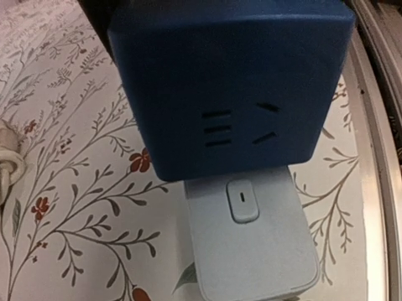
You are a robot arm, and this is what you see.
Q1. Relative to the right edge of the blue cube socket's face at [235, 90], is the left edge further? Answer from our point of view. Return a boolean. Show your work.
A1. Normal (right, down, forward): x=0.10, y=0.74, z=-0.67
Result: false

